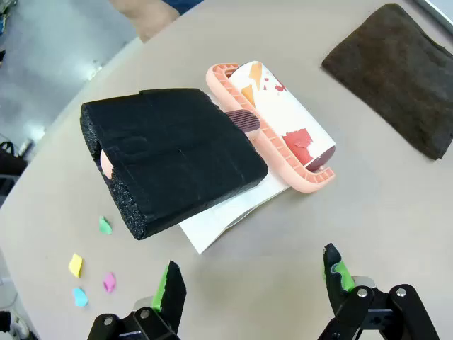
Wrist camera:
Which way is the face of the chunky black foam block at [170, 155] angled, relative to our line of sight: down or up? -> up
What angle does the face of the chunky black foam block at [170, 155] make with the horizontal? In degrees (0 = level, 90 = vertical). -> 43°
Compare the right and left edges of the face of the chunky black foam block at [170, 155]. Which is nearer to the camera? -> left
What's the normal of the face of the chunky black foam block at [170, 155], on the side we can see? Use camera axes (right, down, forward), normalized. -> x=0.41, y=-0.56, z=-0.72
